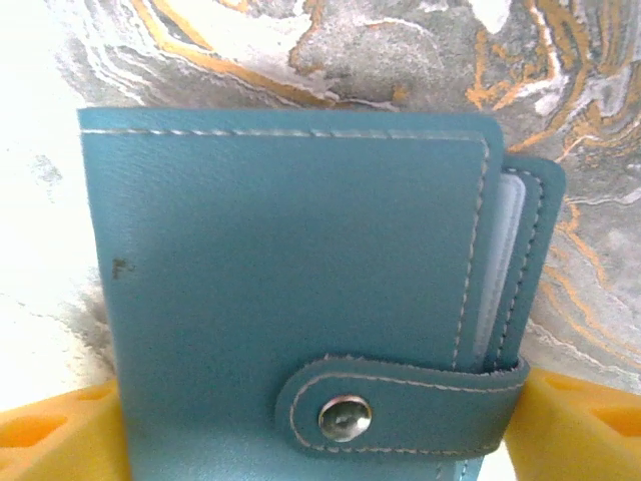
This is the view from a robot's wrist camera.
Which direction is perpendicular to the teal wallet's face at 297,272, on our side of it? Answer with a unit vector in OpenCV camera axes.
[0.08, 0.32, -0.95]
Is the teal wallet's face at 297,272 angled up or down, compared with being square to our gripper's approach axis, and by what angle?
up by 6°
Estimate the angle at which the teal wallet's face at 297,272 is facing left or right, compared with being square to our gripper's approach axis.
right by 5°
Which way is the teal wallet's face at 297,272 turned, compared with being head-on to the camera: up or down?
down
